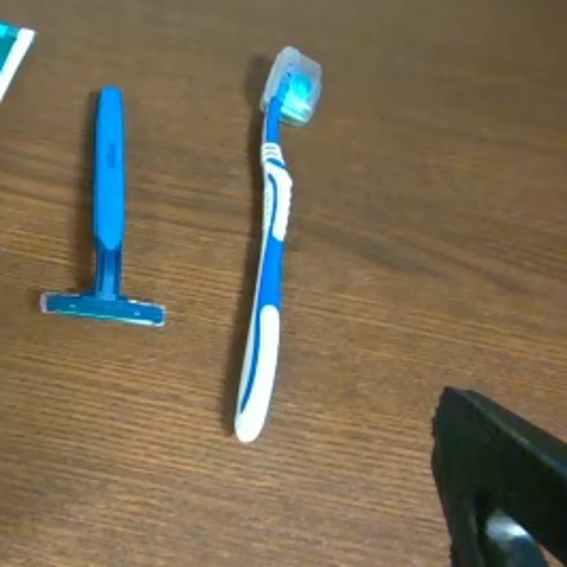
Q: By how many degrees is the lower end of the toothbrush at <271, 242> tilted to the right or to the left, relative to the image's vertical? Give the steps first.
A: Ends: lower <253, 444>; upper <288, 47>
Result: to the left by 5 degrees
